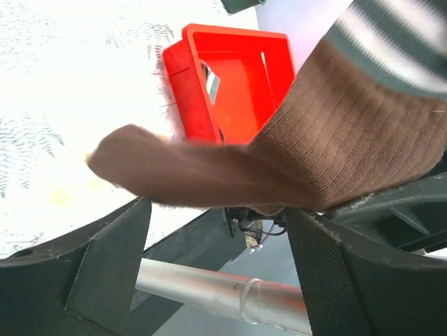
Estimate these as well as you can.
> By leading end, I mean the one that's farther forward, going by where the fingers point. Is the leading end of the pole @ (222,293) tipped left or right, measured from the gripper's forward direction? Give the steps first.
Ends: left (138,272); right (312,316)
Axis, right to left (right, down, forward): (-0.87, 0.02, 0.50)
Fingers: (-0.01, -0.76, 0.65)
Result: left
